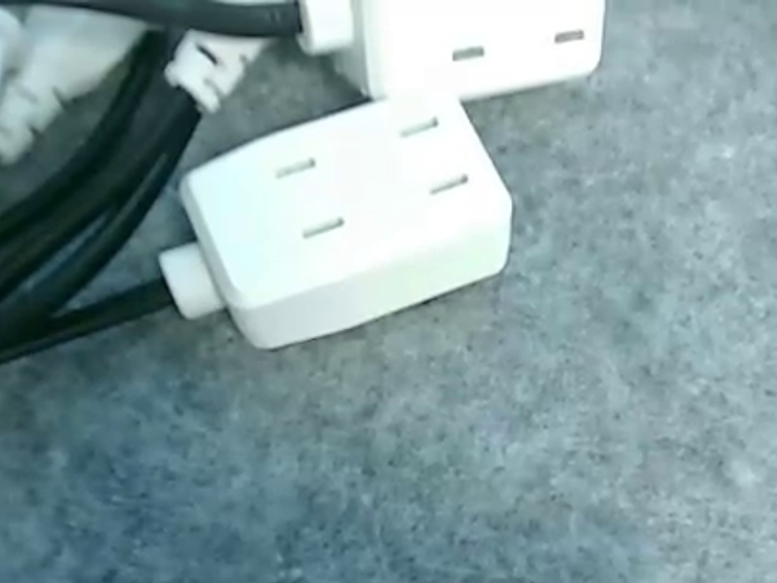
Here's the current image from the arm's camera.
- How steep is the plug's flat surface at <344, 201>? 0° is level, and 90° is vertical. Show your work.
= Normal (right, down, forward): x=0.02, y=-0.39, z=-0.92
Up: x=0.03, y=-0.43, z=-0.90
Result: 3 degrees
